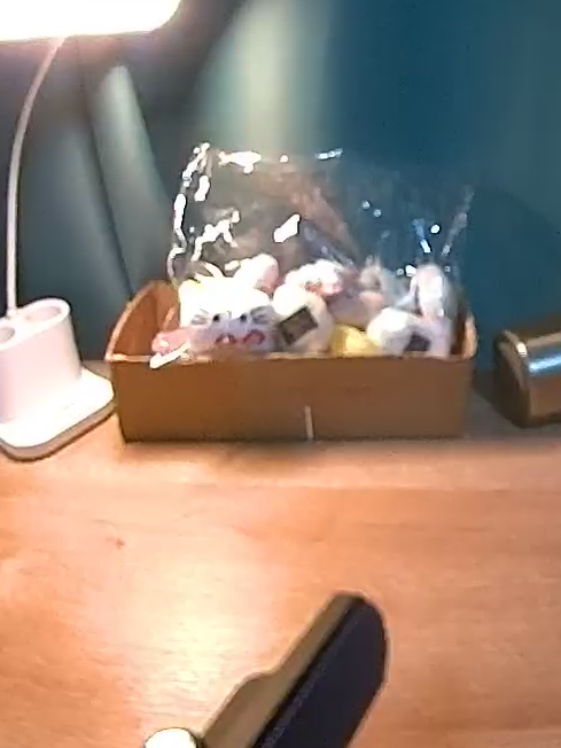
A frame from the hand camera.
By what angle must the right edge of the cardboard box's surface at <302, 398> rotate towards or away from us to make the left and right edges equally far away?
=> Turn it away from us by 5 deg
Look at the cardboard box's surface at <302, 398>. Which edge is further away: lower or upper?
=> Lower
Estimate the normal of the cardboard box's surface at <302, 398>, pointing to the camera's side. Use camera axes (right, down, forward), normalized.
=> x=-0.10, y=0.52, z=-0.84
